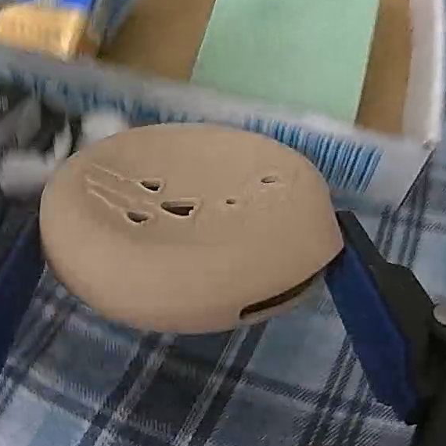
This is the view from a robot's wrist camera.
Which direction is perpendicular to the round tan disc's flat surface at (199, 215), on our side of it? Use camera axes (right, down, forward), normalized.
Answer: x=0.04, y=-0.73, z=-0.68
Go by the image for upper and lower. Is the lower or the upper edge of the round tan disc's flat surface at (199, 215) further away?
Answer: The upper edge.
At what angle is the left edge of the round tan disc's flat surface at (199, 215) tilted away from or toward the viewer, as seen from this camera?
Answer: Toward the viewer by 1 degree.
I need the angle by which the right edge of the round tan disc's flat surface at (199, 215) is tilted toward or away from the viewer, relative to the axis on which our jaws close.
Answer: Toward the viewer by 1 degree.
